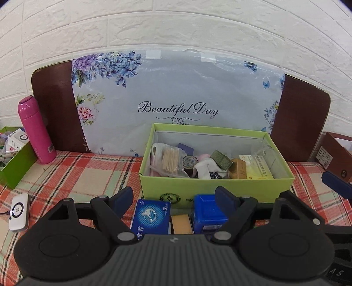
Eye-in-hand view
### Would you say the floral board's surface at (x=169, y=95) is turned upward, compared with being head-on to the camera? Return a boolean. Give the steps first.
Normal (right, down, forward): x=-0.01, y=0.55, z=-0.84
Result: False

